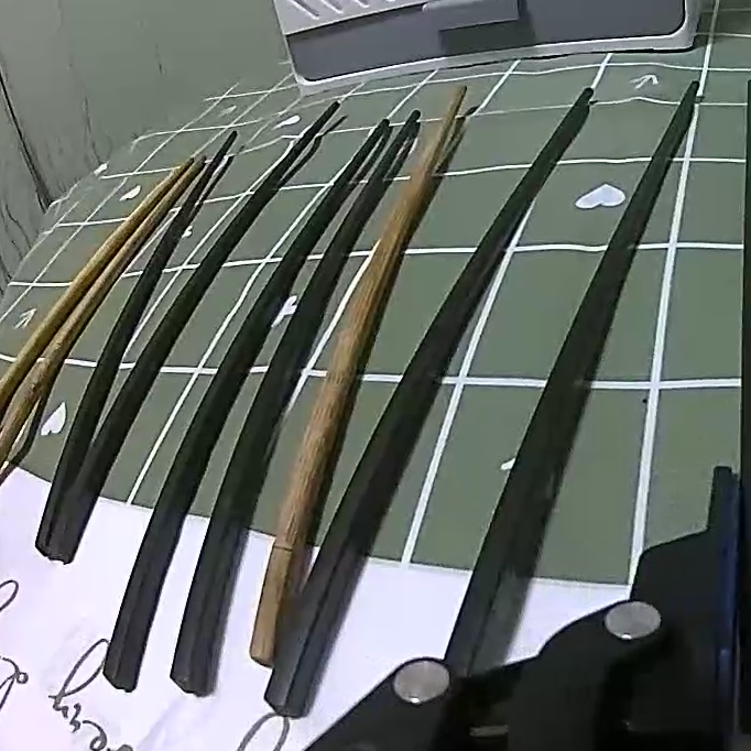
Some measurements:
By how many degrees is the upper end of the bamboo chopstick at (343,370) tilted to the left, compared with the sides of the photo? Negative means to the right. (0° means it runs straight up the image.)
-19
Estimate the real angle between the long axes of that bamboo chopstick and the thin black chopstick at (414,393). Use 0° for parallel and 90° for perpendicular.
13 degrees
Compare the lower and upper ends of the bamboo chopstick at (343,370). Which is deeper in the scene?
Upper
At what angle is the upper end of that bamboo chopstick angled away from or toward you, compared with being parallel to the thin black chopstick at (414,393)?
9 degrees away
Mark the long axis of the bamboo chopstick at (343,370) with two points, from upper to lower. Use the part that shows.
(468,89) and (268,666)
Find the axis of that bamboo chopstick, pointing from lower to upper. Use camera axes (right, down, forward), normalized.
[0.25, -0.74, 0.63]
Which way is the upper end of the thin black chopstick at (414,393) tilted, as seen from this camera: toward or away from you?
Away
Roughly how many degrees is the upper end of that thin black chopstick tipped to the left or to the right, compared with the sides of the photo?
26 degrees right
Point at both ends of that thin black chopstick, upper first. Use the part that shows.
(592,90) and (284,714)
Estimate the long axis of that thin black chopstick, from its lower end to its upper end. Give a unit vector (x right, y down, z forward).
[0.44, -0.74, 0.51]
